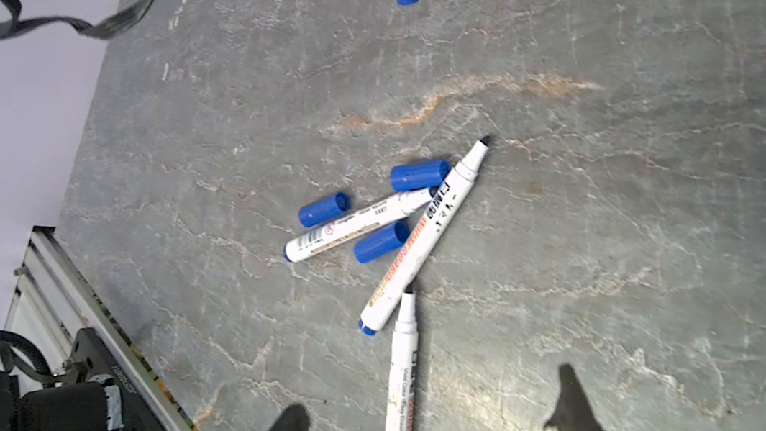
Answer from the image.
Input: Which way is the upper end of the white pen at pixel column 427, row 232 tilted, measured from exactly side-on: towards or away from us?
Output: Towards
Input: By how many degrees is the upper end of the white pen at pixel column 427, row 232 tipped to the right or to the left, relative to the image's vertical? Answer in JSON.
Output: {"direction": "right", "degrees": 32}
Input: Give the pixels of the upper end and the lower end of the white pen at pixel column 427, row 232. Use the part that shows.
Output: column 486, row 137 and column 364, row 333
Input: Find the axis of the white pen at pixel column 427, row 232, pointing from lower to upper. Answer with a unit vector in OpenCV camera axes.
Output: (0.50, -0.79, -0.35)
